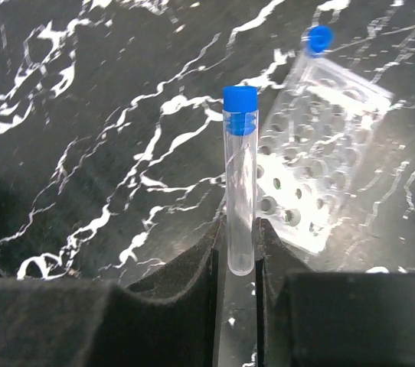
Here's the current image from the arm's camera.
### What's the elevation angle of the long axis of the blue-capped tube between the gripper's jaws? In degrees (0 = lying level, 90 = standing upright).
32°

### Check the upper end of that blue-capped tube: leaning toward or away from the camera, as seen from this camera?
toward

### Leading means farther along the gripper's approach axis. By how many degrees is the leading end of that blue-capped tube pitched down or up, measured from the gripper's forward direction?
up by 70°

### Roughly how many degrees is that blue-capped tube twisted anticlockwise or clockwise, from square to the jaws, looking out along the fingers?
clockwise by 2°

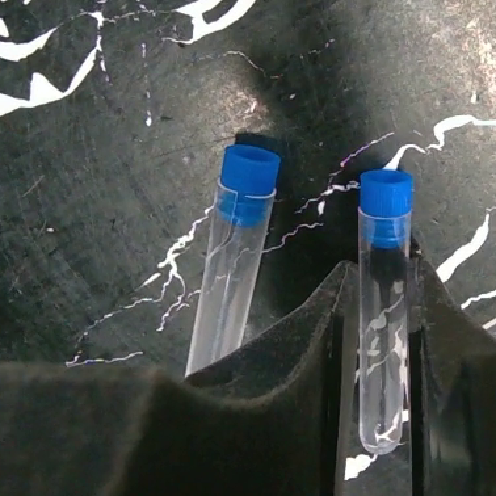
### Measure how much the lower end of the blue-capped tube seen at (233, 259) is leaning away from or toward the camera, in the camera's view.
away by 33°

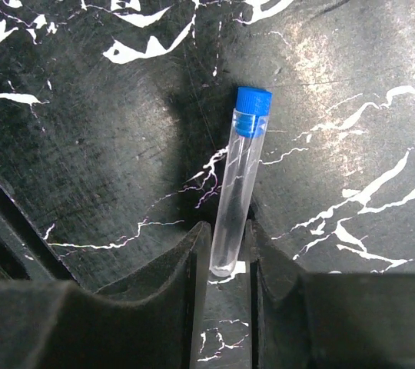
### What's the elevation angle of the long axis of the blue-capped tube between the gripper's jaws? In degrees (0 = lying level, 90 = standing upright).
1°

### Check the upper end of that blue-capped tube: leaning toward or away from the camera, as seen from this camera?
toward

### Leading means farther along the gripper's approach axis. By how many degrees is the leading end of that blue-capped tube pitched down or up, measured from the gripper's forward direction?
up by 64°

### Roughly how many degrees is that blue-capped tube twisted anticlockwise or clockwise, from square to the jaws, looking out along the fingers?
clockwise by 11°

